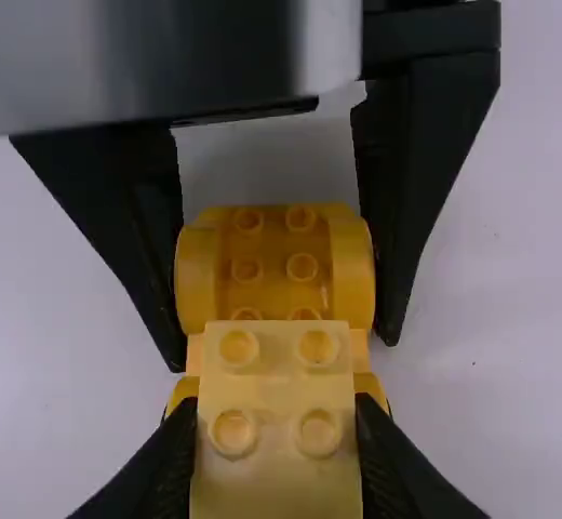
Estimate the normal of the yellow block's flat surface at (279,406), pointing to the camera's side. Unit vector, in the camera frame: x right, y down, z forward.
x=-0.01, y=-0.49, z=-0.87
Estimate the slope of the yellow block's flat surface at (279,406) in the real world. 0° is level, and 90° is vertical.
7 deg.
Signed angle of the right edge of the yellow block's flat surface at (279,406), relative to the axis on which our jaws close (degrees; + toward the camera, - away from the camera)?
0
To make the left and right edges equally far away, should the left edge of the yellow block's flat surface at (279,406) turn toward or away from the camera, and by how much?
Turn it toward the camera by 1 deg.
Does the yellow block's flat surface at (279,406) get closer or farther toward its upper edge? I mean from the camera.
Farther.
